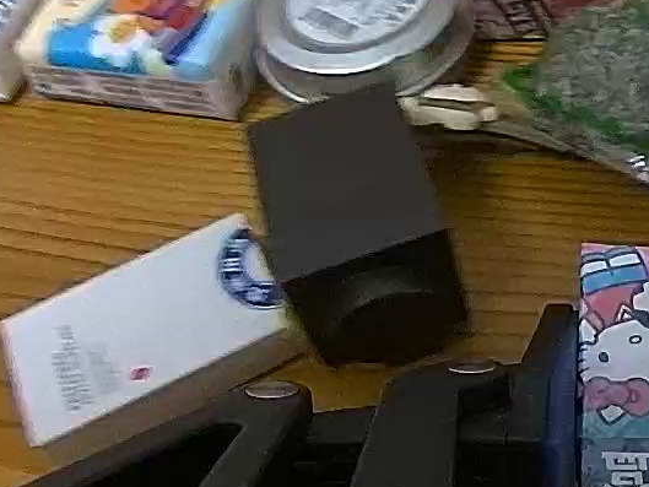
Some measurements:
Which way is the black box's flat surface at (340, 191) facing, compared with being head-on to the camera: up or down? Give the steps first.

Normal (right, down, forward): [-0.26, -0.56, -0.79]
Result: up

